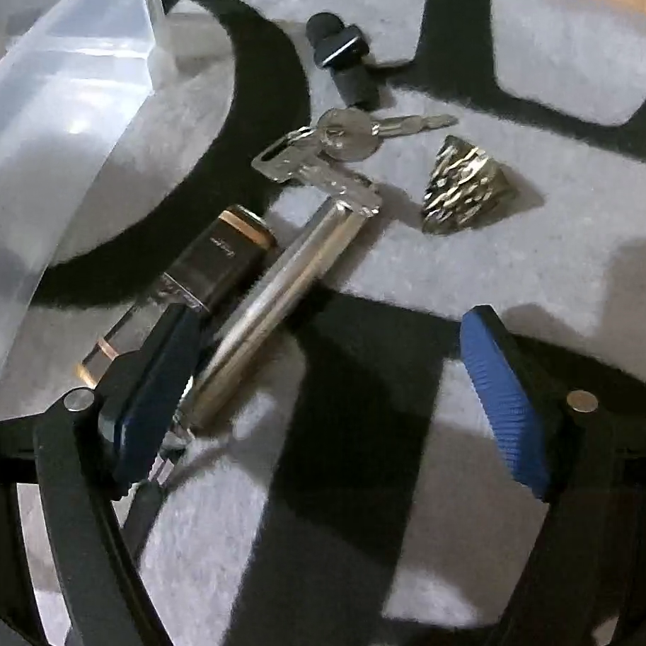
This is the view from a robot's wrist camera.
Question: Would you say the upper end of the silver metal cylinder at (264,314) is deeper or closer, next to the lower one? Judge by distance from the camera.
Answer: deeper

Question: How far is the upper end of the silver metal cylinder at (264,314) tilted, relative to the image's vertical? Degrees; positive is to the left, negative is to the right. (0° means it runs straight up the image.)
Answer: -36

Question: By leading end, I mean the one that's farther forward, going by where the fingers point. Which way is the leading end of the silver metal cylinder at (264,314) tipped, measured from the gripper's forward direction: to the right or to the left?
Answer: to the right

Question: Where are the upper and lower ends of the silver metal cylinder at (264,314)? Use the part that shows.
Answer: (346,202) and (181,424)

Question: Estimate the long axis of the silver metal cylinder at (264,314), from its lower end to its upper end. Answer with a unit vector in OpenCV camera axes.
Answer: x=0.54, y=-0.81, z=0.23

